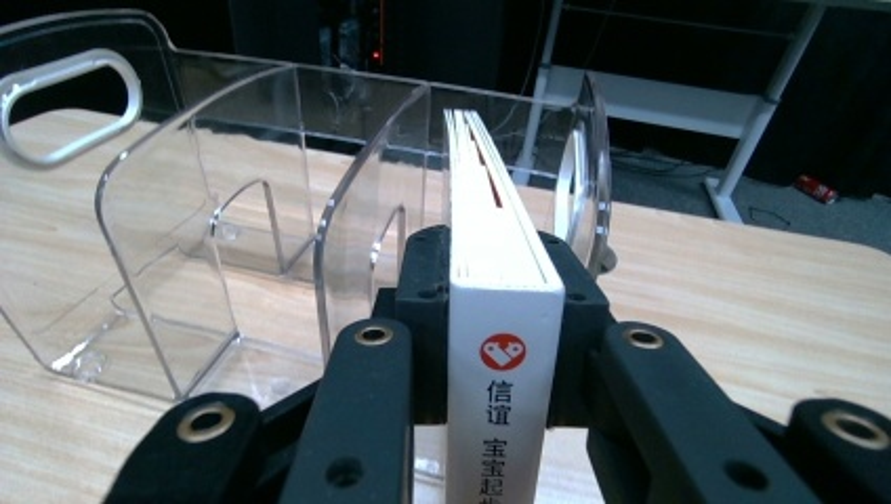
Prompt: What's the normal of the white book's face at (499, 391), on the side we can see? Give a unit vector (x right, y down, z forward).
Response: (0.03, 0.37, -0.93)

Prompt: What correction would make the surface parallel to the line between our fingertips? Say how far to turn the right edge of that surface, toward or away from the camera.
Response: turn it 2° toward the camera

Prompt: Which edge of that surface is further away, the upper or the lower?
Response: lower

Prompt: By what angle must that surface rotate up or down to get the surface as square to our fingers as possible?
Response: turn it 4° up

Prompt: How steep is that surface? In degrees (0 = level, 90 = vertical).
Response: 73°

